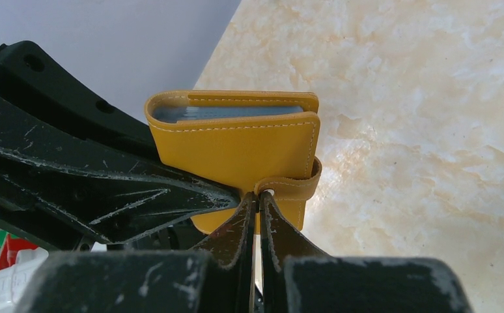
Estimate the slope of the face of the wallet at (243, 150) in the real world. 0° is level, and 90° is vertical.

67 degrees.

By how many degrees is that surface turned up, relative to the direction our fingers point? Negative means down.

4

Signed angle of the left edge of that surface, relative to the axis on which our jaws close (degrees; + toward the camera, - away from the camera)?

3

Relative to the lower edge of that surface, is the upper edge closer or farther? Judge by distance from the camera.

Closer.

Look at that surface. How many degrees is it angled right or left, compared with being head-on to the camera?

0 degrees.

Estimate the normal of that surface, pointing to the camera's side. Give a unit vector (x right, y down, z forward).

(0.02, 0.71, -0.70)

